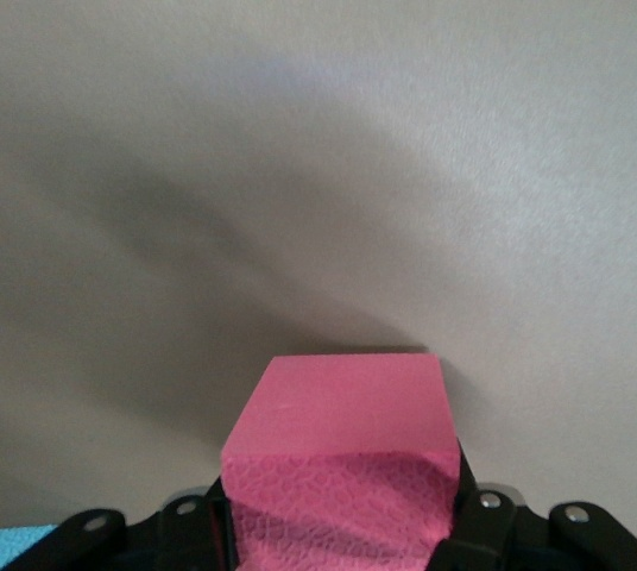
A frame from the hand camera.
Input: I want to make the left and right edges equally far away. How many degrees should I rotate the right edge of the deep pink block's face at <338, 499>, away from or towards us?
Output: Turn it away from us by 5°.
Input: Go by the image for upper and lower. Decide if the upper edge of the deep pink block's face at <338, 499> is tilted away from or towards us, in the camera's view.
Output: Towards.
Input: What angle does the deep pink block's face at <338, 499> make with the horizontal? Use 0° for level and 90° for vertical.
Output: 4°.
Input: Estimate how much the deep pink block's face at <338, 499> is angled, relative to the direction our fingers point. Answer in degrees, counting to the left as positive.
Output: 0
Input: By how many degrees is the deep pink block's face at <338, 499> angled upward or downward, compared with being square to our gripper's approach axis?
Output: Down by 4°.
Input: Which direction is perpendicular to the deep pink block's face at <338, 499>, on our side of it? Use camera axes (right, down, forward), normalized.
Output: x=-0.13, y=0.18, z=-0.98
